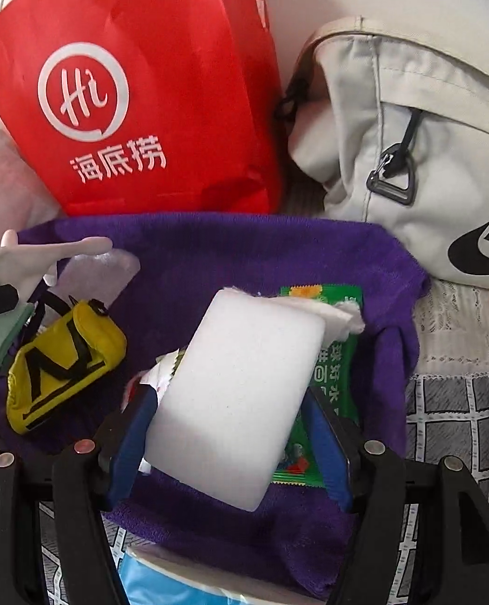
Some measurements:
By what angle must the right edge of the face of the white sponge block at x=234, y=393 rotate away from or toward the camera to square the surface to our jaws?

Turn it 6° away from the camera

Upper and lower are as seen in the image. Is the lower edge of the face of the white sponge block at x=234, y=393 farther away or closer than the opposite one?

Closer

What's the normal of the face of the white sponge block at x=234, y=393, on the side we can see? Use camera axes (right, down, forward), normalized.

[-0.05, -0.47, -0.88]

